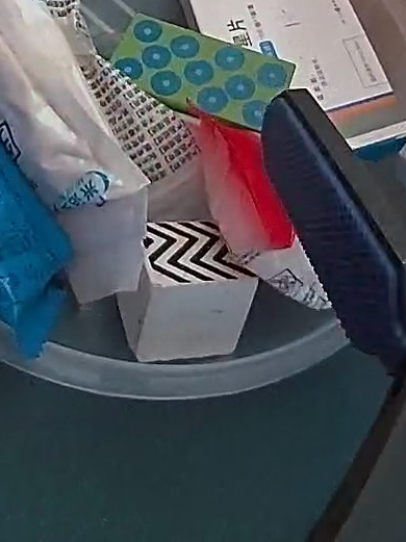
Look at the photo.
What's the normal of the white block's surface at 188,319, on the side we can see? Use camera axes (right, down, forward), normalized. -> x=0.32, y=0.57, z=-0.76
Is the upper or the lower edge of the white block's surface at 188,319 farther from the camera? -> the lower edge
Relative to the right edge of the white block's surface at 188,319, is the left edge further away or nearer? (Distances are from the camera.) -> nearer
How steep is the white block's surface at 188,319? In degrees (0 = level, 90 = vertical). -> 52°
